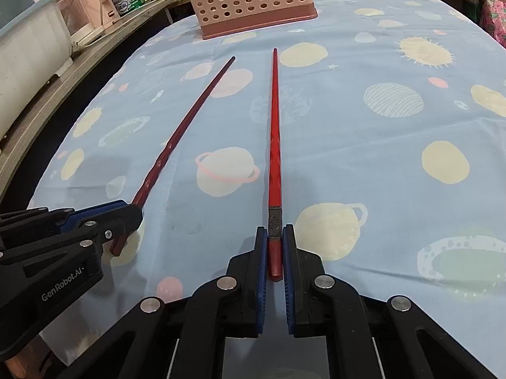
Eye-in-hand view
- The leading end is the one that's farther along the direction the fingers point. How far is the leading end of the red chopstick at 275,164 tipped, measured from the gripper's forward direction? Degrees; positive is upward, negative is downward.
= 37
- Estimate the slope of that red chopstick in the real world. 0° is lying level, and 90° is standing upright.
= 2°
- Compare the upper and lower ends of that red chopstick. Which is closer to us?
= lower
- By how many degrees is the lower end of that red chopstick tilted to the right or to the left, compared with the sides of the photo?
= 0°
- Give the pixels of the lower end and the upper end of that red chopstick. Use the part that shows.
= 275,281 and 275,48
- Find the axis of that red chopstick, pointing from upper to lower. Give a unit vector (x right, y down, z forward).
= (-0.05, 0.82, -0.56)
